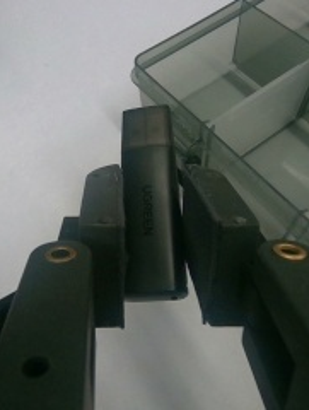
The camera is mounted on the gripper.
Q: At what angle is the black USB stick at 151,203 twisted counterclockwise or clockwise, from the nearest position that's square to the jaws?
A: CCW by 2°
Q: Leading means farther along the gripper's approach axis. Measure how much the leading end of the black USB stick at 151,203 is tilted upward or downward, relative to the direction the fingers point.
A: Up by 47°
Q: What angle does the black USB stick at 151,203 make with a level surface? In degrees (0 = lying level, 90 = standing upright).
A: 2°
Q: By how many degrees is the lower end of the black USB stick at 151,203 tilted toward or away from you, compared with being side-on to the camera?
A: Toward by 28°
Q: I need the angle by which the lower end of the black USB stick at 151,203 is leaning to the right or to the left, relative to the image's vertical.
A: Right by 3°
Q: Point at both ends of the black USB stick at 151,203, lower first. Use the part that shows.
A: 156,298 and 145,107
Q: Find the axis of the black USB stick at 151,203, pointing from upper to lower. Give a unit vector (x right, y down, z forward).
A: [0.06, 0.90, -0.44]
